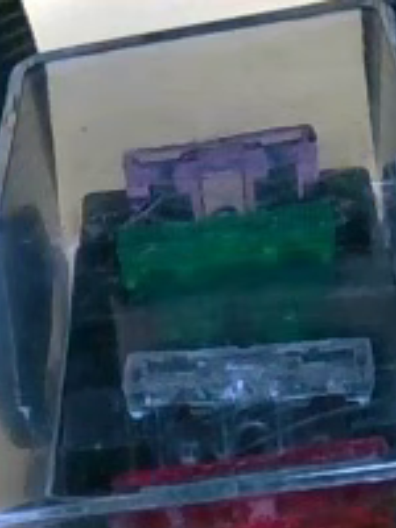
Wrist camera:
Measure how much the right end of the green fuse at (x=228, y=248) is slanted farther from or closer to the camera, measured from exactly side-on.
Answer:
Farther from the camera by 3°.
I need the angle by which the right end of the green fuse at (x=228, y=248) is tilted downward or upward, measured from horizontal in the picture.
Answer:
Upward by 10°.
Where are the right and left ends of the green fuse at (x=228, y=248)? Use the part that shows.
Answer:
(x=340, y=227) and (x=119, y=268)
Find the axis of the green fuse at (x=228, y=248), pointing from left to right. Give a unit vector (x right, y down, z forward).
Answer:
x=0.99, y=-0.17, z=0.01
